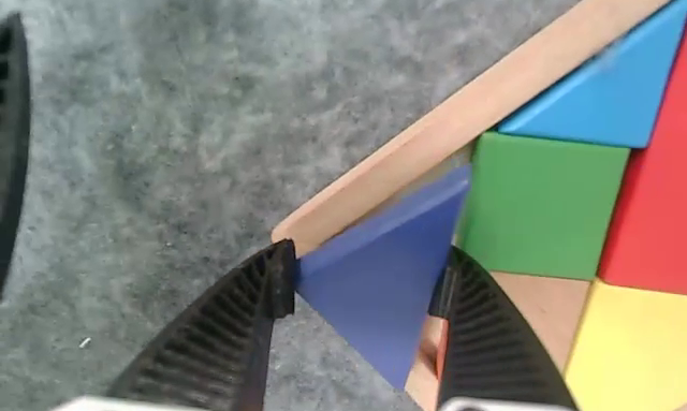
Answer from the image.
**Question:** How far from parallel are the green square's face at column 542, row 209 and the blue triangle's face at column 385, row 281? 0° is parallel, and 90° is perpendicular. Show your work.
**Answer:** Normal (right, down, forward): [-0.06, 0.35, -0.93]
Other normal: [-0.05, 0.56, -0.83]
Result: 13°

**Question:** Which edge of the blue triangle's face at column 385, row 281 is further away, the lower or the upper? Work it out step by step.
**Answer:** Normal (right, down, forward): [-0.05, 0.56, -0.83]
Result: Lower

